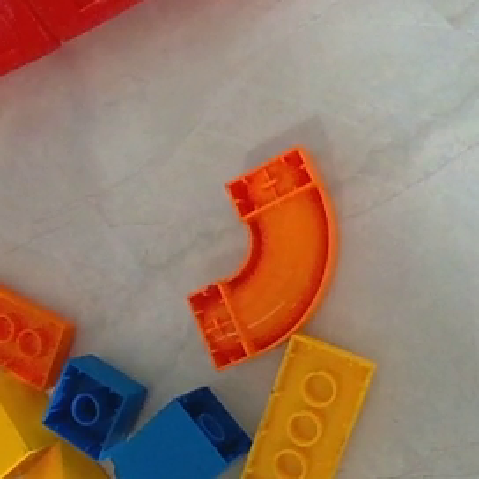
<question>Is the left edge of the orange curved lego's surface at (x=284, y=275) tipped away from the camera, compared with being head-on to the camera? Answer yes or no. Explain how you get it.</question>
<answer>Normal (right, down, forward): x=-0.30, y=-0.02, z=-0.95
Result: yes</answer>
